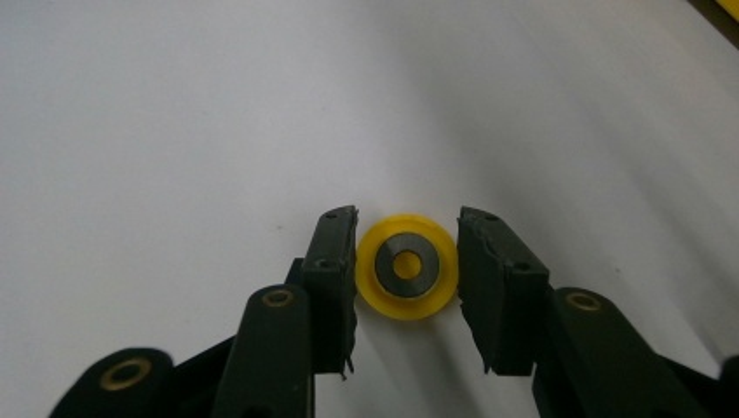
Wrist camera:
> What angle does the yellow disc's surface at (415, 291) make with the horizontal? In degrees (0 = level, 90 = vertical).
15°
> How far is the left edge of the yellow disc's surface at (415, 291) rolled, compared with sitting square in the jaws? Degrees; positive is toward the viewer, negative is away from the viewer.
-4
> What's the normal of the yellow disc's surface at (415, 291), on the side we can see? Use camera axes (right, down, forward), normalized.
[-0.07, -0.06, -1.00]
